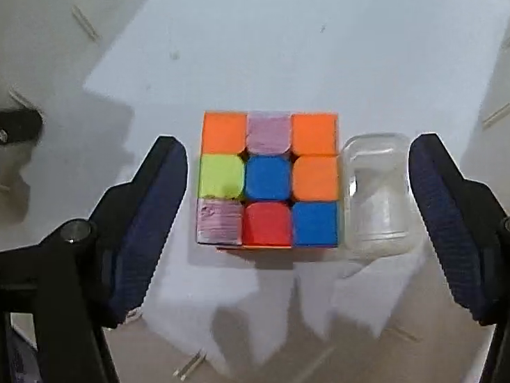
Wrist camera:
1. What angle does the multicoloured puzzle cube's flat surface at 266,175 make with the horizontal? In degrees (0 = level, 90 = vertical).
6 degrees
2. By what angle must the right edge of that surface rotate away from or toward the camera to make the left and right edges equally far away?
0 degrees
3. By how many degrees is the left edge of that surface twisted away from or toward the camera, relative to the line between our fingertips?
4 degrees toward the camera
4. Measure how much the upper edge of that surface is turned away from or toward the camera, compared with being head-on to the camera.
6 degrees away from the camera
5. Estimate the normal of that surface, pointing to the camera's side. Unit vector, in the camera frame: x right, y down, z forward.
(-0.03, -0.07, -1.00)
